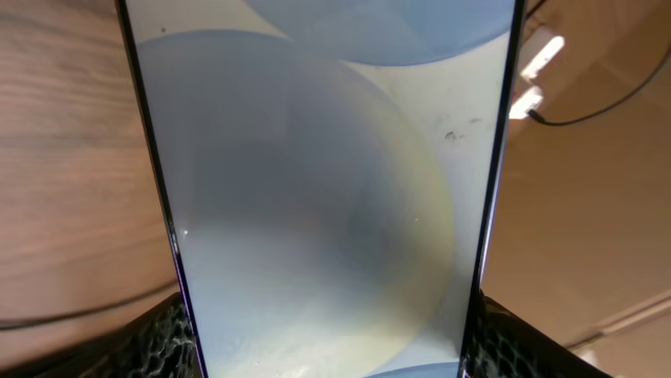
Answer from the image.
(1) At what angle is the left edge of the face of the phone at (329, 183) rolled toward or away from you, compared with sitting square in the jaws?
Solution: 2 degrees toward
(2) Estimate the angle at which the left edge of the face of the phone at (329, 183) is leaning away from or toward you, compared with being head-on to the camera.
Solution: 1 degree toward
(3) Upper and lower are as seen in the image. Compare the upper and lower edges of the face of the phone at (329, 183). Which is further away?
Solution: Lower
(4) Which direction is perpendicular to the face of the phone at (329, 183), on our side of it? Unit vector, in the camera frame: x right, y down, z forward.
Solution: [0.02, 0.32, -0.95]
